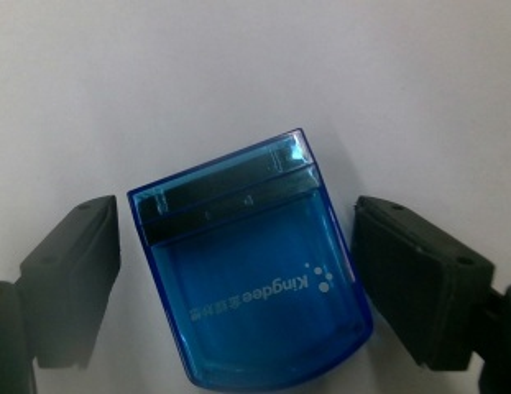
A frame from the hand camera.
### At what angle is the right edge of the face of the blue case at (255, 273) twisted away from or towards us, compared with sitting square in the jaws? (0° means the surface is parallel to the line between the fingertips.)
Towards us by 7 deg

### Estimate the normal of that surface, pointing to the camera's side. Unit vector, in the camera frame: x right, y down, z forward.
x=0.03, y=-0.02, z=-1.00

